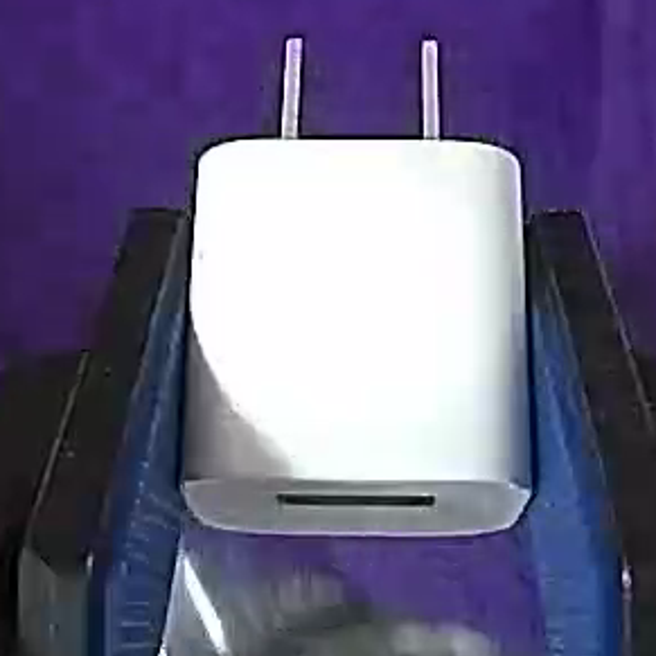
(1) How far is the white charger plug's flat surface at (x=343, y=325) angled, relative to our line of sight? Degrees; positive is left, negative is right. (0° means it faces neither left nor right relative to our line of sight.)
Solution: 4
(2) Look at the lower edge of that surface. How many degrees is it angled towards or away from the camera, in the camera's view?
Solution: towards by 10°
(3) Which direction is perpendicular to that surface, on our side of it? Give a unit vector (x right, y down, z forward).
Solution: (-0.07, -0.18, -0.98)
